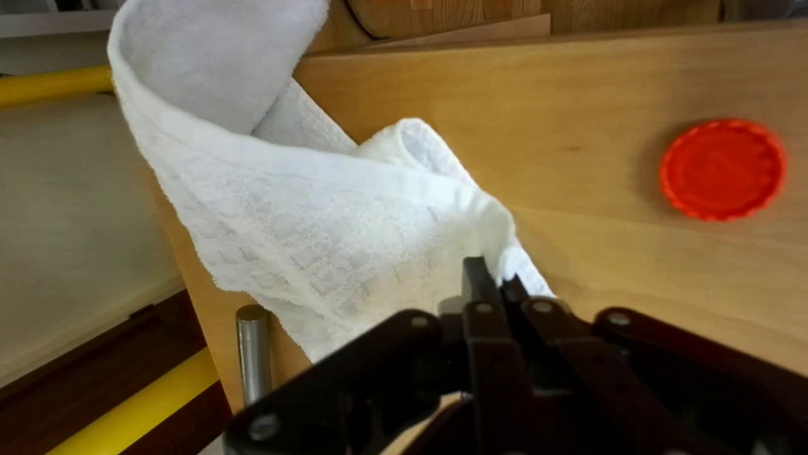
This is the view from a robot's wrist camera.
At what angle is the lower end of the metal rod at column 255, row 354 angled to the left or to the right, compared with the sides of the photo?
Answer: Right by 2°.
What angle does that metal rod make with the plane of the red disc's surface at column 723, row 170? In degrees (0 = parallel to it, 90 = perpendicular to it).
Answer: 5°.
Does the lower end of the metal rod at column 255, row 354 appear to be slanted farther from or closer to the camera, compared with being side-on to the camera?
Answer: Farther.
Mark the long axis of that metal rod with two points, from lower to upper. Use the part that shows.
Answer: column 256, row 405 and column 253, row 304
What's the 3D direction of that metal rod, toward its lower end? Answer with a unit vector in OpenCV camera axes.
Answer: [-0.11, 0.90, 0.41]
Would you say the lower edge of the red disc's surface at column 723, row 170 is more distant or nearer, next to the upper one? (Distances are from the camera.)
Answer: More distant.
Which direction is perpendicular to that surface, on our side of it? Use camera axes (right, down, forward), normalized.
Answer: [-0.54, 0.37, -0.76]
